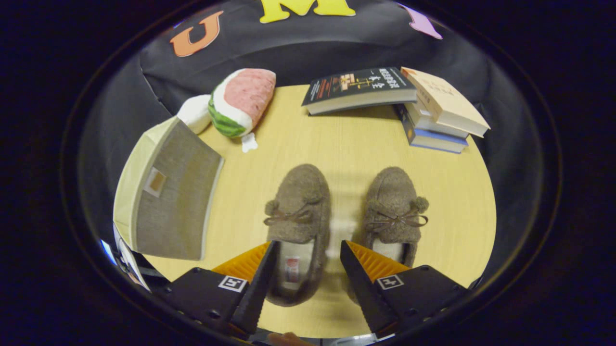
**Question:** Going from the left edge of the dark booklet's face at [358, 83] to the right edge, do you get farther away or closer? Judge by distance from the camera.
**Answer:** closer

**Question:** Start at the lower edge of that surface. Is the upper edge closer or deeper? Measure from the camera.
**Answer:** deeper

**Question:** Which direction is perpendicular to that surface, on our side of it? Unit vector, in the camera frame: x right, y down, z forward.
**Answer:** (-0.46, -0.45, -0.77)

